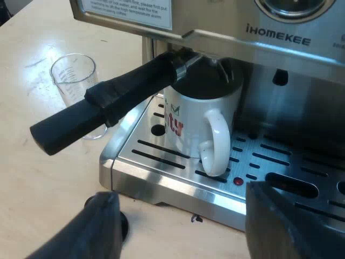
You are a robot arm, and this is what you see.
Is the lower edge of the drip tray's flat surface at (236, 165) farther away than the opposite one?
nope
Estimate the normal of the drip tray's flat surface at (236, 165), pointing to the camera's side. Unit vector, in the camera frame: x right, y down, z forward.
(-0.01, -0.63, -0.78)
